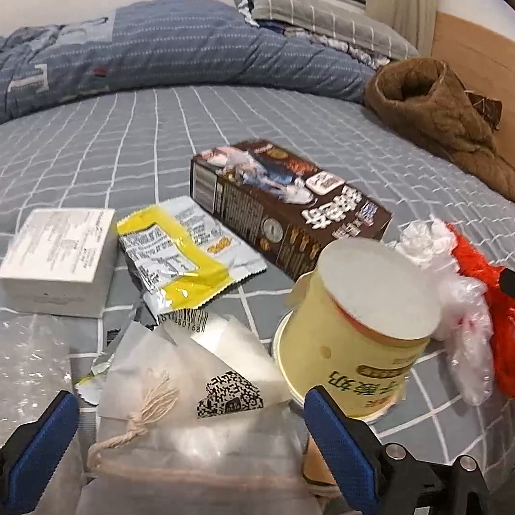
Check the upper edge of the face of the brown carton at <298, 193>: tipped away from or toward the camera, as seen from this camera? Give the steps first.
Normal (right, down, forward): x=0.15, y=-0.67, z=-0.73
Result: Away from the camera.
